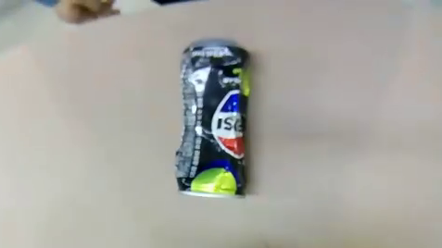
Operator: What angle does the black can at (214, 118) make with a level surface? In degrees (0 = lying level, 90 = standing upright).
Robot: 1°.
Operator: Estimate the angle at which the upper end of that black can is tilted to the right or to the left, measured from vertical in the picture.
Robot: 2° right.
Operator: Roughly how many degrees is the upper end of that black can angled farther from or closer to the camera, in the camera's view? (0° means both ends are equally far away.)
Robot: 6° farther.
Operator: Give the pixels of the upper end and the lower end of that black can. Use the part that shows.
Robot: (215, 40) and (210, 195)
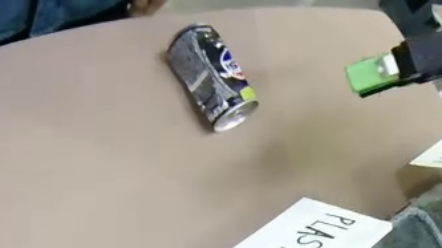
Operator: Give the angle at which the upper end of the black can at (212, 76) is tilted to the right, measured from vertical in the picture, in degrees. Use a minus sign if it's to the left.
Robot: -34
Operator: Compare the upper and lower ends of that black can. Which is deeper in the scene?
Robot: Upper.
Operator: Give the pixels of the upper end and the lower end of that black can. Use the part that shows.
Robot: (181, 31) and (242, 121)
